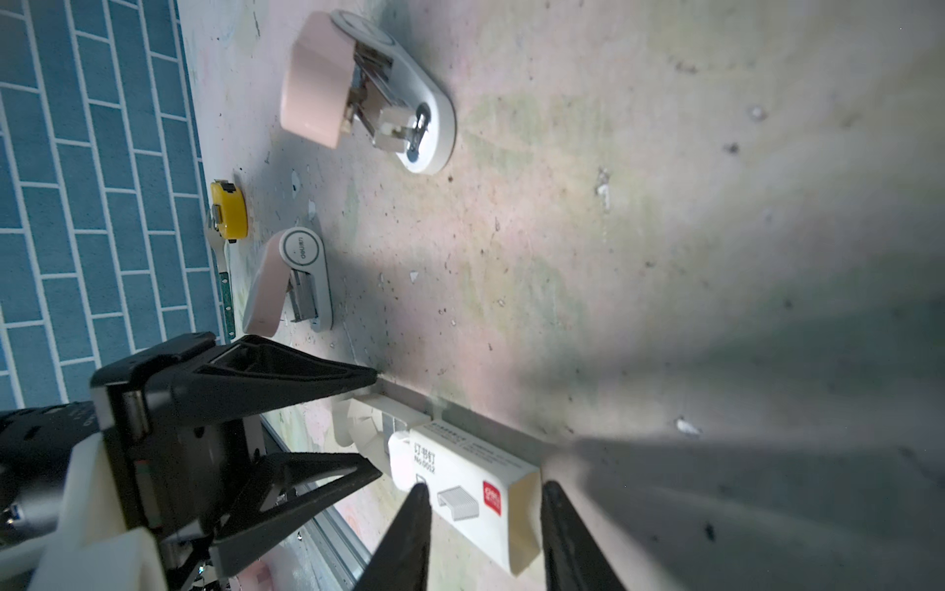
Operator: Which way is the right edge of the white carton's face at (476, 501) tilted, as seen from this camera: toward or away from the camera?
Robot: toward
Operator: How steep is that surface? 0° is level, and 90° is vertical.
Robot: 2°
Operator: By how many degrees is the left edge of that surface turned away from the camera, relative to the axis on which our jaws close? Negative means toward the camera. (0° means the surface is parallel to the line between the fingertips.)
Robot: 46
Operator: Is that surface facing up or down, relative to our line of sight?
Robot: down
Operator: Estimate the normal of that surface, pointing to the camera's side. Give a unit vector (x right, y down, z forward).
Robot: [-0.72, 0.08, -0.69]
